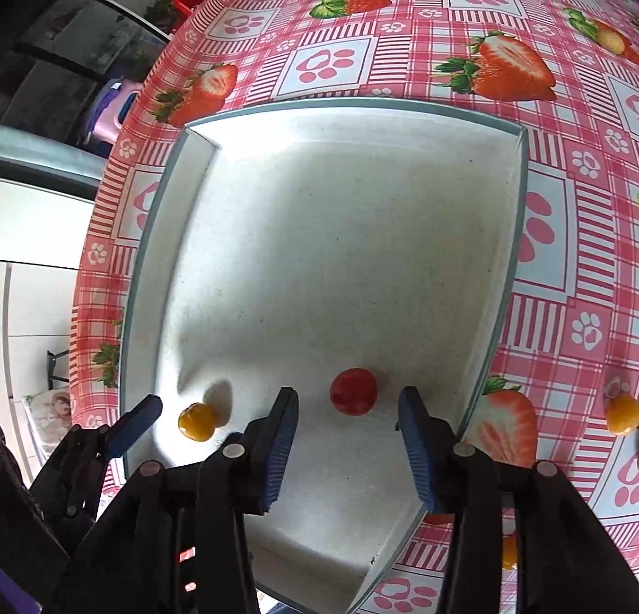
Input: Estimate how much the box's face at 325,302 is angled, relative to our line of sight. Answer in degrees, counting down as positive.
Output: -5
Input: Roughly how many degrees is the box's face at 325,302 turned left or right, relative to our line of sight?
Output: Left by 23°.
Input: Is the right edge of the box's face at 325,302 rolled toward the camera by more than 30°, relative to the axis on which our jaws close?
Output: No.
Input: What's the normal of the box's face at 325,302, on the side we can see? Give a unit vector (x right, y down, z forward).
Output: x=-0.40, y=-0.06, z=-0.91
